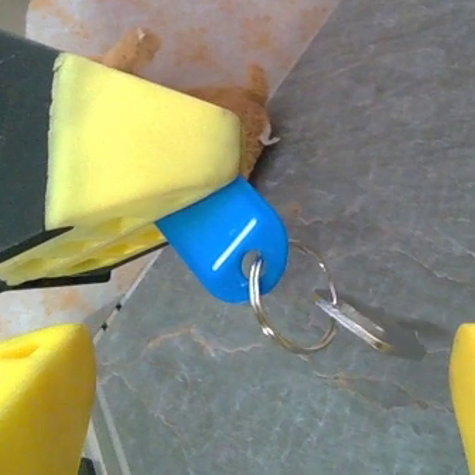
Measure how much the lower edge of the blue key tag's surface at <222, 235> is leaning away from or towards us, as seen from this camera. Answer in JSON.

{"direction": "towards", "degrees": 4}

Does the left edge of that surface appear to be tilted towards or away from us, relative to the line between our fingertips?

Away.

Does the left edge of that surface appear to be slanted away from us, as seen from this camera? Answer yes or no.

Yes.

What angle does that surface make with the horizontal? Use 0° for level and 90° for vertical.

35°.

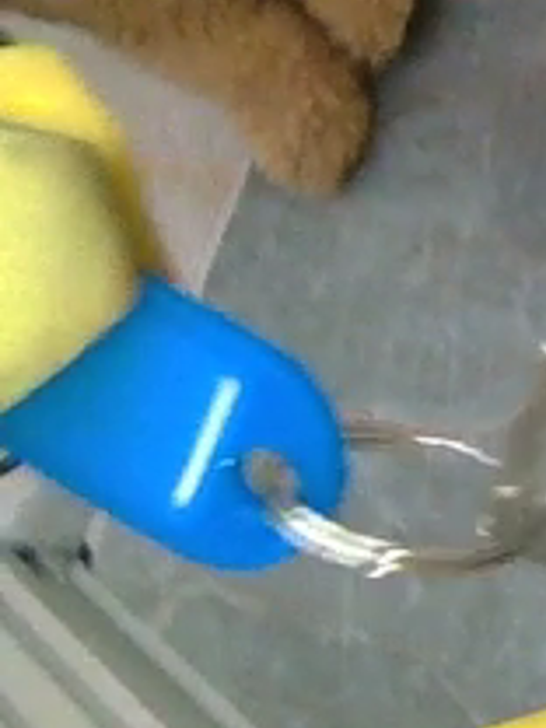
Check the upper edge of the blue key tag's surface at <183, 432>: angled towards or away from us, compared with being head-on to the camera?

Towards.

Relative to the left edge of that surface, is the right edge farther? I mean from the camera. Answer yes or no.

No.

